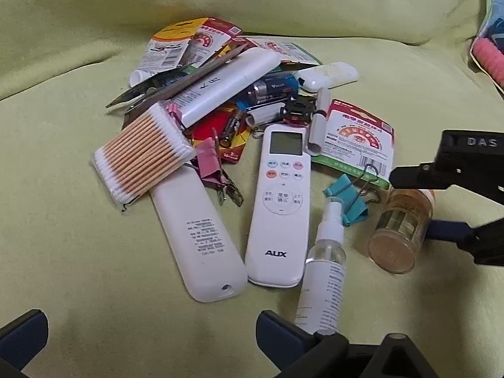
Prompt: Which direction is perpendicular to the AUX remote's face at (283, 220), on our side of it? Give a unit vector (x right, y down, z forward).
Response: x=-0.05, y=-0.61, z=-0.79

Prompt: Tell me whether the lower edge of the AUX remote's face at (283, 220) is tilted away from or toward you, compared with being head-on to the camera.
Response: Toward me.

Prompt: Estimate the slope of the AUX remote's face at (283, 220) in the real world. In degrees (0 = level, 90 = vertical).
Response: 14 deg.

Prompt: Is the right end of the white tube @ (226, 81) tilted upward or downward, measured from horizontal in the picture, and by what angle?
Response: Upward by 34 deg.

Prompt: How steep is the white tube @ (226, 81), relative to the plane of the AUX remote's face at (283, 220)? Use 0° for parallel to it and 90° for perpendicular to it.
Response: 3 deg.

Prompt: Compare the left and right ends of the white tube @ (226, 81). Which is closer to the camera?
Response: The left end.

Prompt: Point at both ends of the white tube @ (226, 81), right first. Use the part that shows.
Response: (276, 48) and (176, 116)

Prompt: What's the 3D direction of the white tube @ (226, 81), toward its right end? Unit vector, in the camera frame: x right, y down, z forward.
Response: x=0.71, y=-0.61, z=0.35

